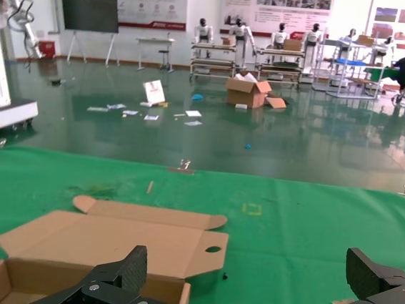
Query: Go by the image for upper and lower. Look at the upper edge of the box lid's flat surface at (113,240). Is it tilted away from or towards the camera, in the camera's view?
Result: Away.
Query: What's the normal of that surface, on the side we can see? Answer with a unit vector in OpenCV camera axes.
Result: x=0.10, y=-0.99, z=-0.11
